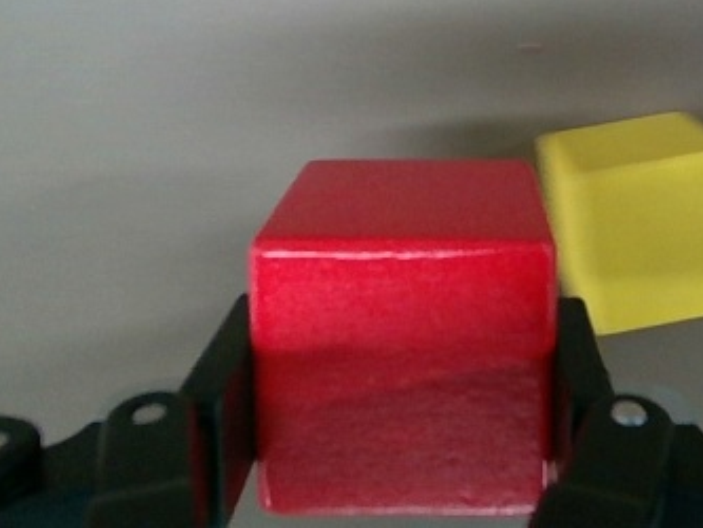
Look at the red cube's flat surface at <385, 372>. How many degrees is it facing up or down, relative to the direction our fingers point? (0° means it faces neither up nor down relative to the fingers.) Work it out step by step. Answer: Normal (right, down, forward): x=-0.10, y=0.38, z=-0.92
Fingers: x=0.13, y=-0.36, z=0.93
Result: Down by 1°.
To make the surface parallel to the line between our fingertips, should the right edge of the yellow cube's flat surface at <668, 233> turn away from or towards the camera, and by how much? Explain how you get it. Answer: Normal (right, down, forward): x=-0.05, y=0.38, z=-0.92
Line between the fingertips: x=0.99, y=0.00, z=-0.14
Result: Turn it towards the camera by 4°.
